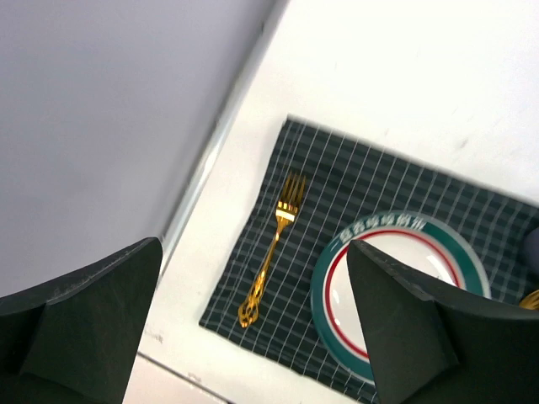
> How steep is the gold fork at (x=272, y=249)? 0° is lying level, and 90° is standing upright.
2°
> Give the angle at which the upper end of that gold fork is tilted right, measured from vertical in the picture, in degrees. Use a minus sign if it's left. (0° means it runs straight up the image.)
21
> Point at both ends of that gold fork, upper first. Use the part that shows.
(x=300, y=175) and (x=242, y=327)
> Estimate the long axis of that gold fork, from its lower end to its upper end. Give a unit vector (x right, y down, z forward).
(0.35, -0.93, 0.06)
